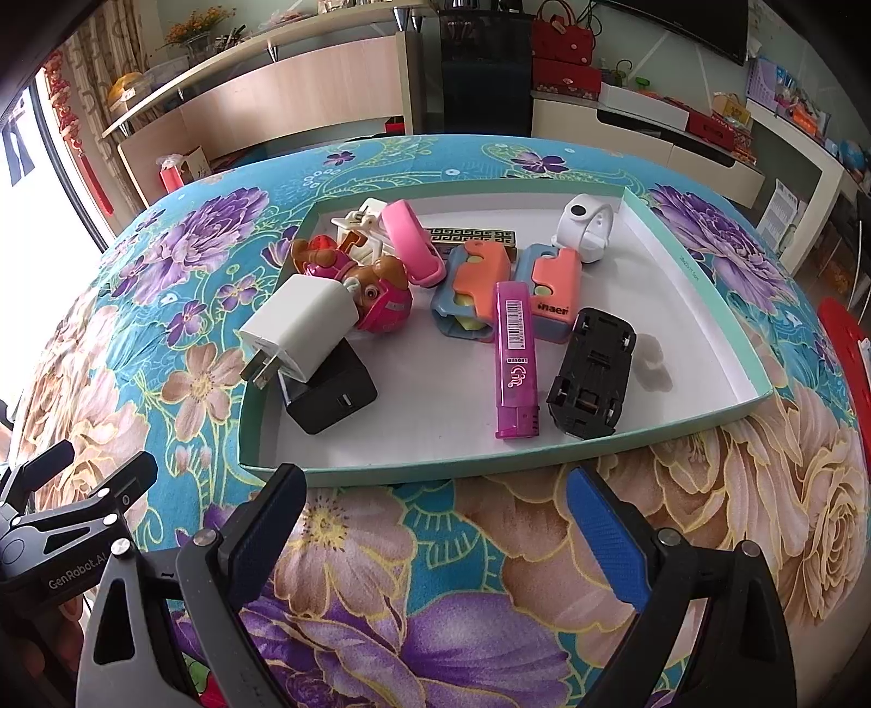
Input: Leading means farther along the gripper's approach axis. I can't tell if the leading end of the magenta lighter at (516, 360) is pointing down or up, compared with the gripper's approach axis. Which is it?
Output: Up.
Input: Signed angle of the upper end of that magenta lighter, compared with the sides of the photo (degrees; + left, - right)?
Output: 2
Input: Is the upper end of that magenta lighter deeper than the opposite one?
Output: Yes.
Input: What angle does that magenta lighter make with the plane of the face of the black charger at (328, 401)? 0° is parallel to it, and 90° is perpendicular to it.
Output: 48 degrees.
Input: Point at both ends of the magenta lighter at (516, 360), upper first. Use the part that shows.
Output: (512, 281) and (516, 440)
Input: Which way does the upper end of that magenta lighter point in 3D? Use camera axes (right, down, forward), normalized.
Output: [0.04, -0.95, 0.31]
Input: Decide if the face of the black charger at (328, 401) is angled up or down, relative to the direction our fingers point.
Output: Down.
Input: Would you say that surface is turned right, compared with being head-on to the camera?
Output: Yes.
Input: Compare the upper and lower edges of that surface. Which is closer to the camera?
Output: The upper edge.
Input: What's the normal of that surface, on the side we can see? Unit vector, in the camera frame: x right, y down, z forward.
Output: [0.49, 0.59, -0.64]
